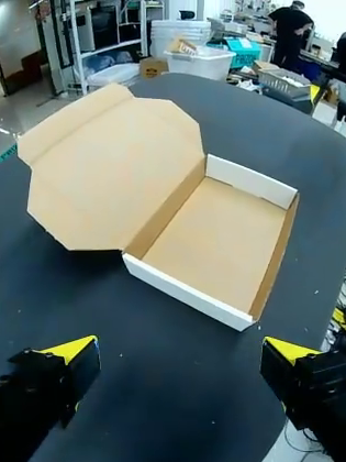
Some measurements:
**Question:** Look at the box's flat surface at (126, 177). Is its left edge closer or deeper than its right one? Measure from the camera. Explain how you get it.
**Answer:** Normal (right, down, forward): (0.44, -0.28, -0.85)
Result: Closer

